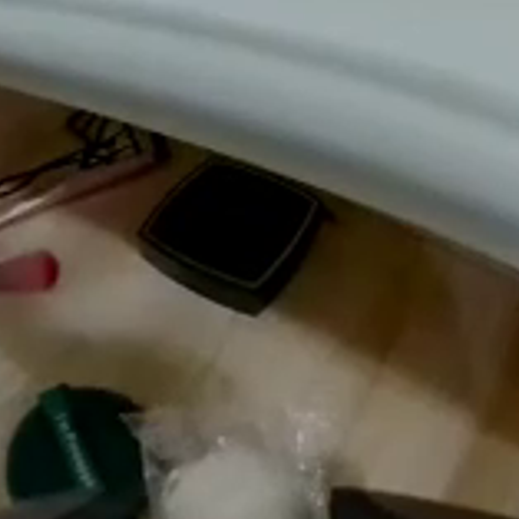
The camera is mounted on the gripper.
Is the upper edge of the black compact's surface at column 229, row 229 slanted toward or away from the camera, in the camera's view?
away
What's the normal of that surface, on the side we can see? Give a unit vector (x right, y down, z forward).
(0.00, -0.53, -0.84)
